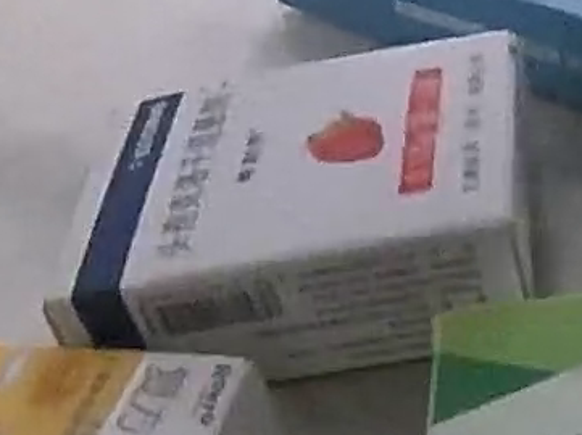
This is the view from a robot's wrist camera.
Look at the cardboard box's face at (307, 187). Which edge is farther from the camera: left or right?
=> left
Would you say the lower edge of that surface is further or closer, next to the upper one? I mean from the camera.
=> closer
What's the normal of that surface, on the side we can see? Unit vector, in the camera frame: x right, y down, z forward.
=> [-0.29, -0.74, -0.60]
